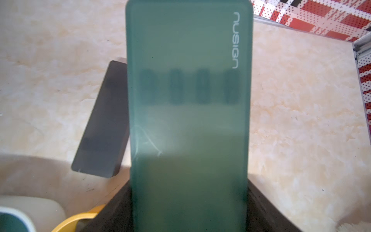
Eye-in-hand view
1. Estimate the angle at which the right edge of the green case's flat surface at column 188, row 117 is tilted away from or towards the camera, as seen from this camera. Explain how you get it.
Normal (right, down, forward): [0.00, 0.10, -0.99]
Result: 1° away
